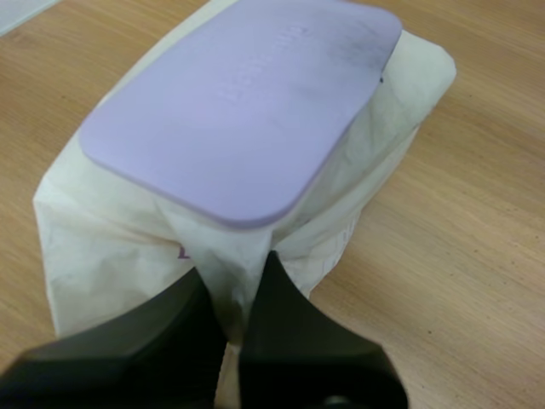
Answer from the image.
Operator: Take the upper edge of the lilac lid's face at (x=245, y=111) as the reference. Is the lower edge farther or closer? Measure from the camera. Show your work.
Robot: Normal (right, down, forward): x=-0.01, y=-0.52, z=-0.85
Result: Closer.
